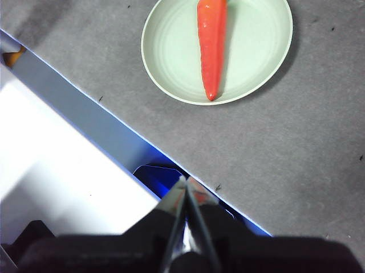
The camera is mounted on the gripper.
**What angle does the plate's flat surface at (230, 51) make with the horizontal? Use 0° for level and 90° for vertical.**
1 degree

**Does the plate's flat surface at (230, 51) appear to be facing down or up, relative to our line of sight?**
up

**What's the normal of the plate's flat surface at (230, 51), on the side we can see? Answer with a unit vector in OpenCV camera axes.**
[-0.27, -0.23, -0.94]

